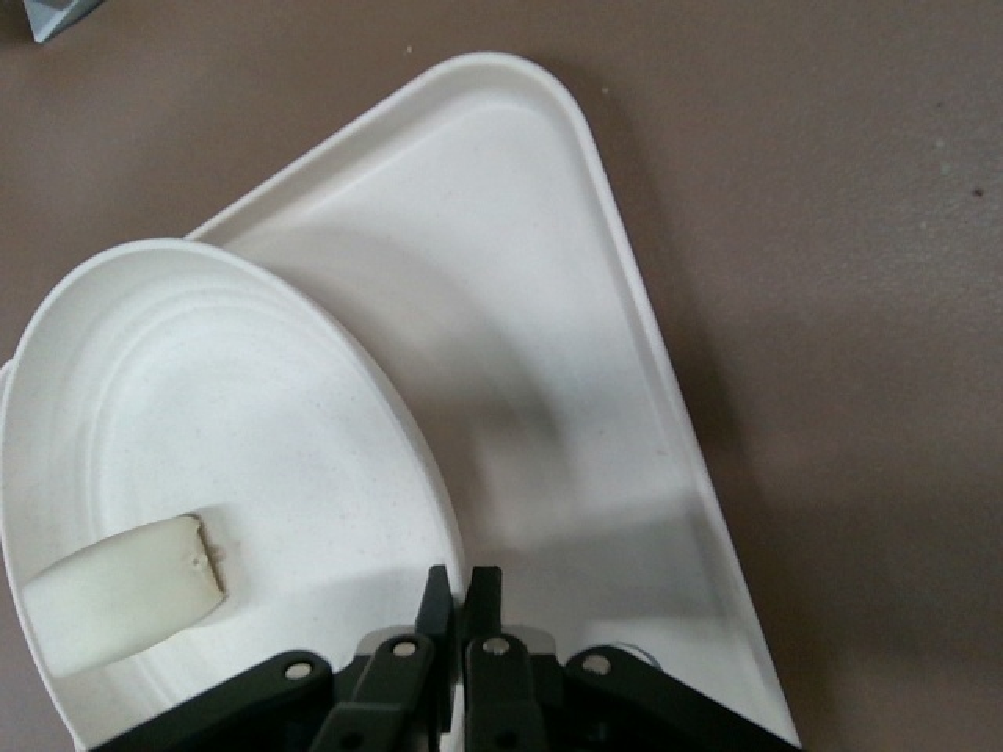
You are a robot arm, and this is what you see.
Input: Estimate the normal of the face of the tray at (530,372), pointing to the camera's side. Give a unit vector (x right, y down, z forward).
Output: x=-0.45, y=0.11, z=-0.88
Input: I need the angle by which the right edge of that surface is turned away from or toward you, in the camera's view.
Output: toward by 24 degrees
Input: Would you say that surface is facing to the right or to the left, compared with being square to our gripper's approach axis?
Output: left
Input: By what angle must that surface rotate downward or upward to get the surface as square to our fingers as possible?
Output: 0 degrees
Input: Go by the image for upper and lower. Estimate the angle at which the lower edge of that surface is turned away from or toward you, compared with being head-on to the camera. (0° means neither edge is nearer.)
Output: away by 6 degrees
